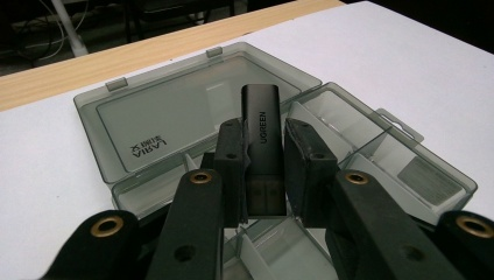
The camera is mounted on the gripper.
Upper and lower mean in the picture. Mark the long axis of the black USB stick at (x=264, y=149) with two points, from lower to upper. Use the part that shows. (x=266, y=216) and (x=261, y=84)
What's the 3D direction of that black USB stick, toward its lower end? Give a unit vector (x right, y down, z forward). x=0.01, y=0.95, z=-0.31
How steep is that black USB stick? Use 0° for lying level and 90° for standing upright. 21 deg.
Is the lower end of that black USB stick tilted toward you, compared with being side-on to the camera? Yes.
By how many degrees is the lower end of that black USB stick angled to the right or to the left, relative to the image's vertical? To the right by 2 deg.
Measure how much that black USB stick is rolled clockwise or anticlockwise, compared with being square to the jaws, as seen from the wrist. Anticlockwise by 1 deg.
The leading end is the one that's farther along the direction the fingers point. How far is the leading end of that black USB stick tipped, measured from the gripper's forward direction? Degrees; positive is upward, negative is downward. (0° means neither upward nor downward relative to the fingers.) 54
